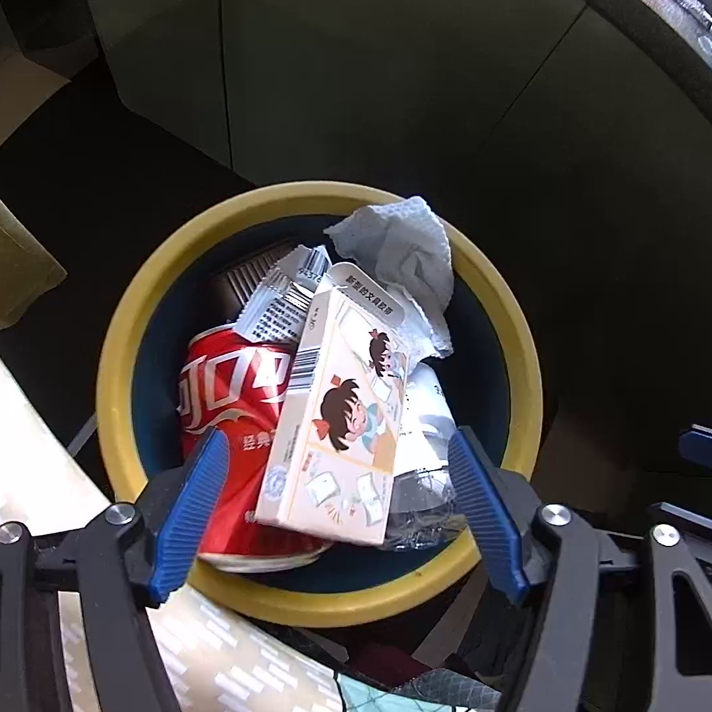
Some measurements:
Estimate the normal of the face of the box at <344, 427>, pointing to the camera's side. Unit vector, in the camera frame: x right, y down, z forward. x=0.68, y=-0.19, z=-0.71
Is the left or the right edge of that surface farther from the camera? Right
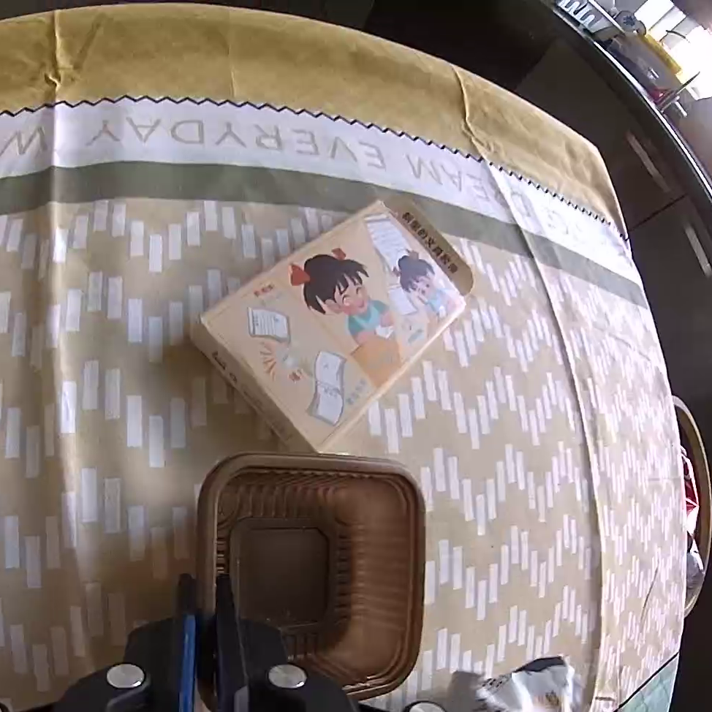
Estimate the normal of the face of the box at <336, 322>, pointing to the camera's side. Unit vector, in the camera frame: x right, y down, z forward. x=0.44, y=-0.35, z=-0.83
